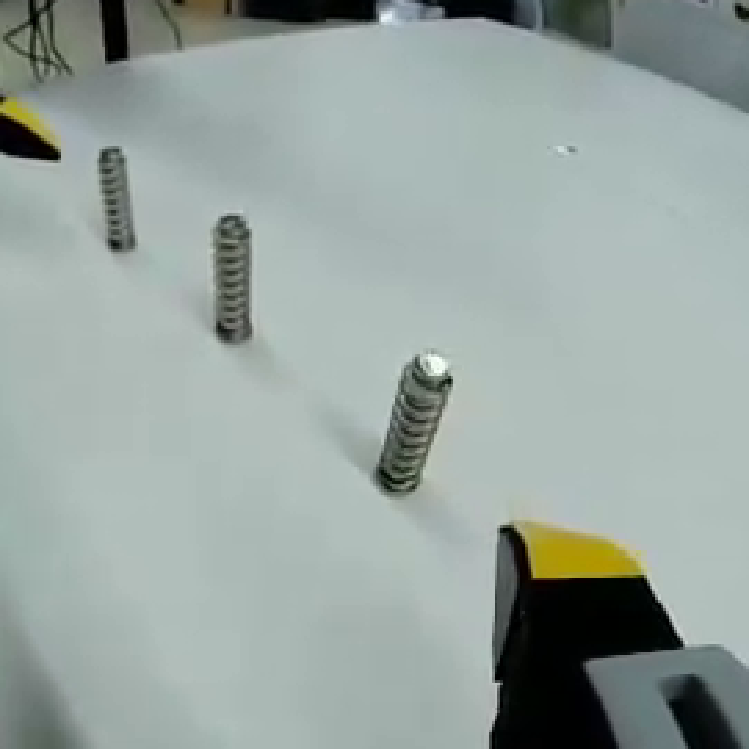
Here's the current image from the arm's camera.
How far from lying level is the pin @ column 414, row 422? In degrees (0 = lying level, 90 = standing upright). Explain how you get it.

Ends: upper column 434, row 352; lower column 393, row 492
Axis, lower to upper (right, down, forward): x=0.14, y=-0.73, z=-0.67
Up: x=0.13, y=-0.72, z=-0.68
Result: 89°

